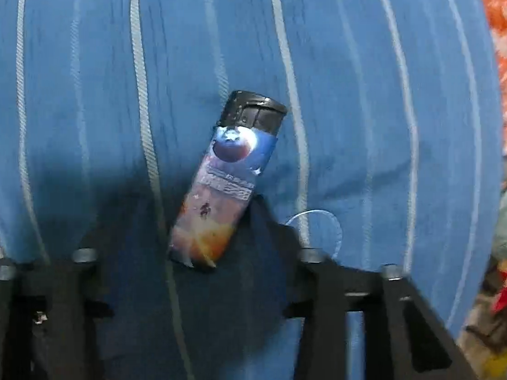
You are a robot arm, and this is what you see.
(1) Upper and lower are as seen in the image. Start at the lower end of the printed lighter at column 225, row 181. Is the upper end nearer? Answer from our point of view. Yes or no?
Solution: yes
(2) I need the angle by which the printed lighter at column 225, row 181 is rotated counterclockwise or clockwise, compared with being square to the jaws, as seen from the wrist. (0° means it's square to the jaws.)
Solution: CW by 21 deg
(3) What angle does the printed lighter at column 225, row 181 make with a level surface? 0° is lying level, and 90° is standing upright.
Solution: 2 deg
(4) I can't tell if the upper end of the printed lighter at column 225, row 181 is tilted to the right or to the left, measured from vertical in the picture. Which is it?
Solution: right
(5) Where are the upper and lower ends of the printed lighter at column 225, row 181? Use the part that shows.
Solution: column 258, row 93 and column 188, row 267
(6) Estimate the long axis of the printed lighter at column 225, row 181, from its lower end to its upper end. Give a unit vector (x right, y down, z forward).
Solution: (0.37, -0.91, -0.17)
